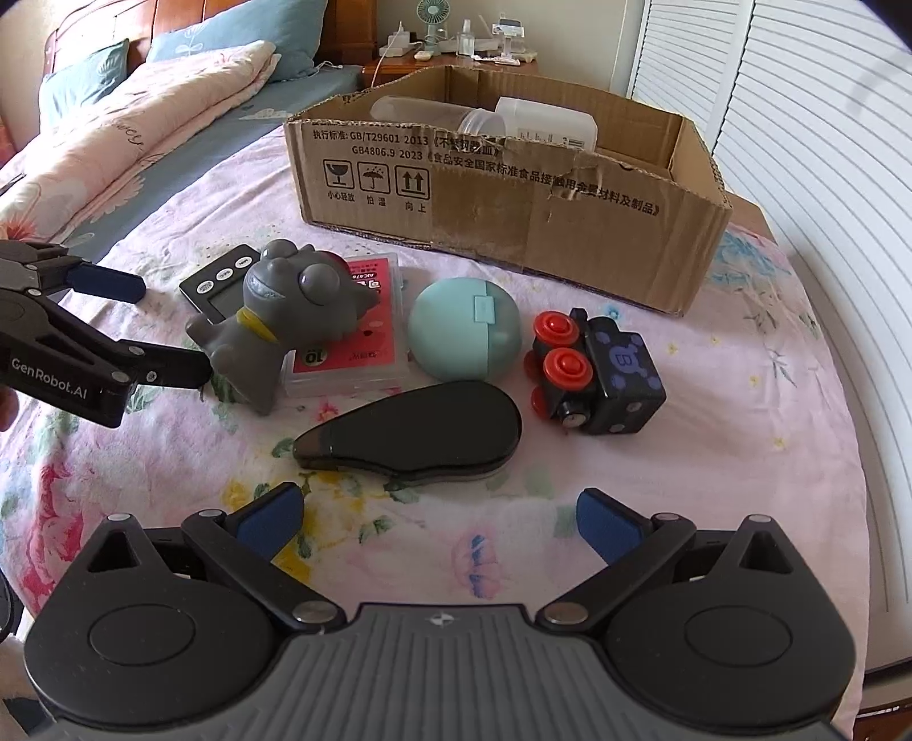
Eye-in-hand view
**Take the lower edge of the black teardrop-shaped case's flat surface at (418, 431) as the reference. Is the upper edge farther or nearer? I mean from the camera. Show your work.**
Normal (right, down, forward): (0.03, -0.62, -0.78)
Result: Farther.

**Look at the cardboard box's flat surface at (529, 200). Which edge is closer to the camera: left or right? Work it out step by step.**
Normal (right, down, forward): (-0.36, 0.71, -0.61)
Result: Right.

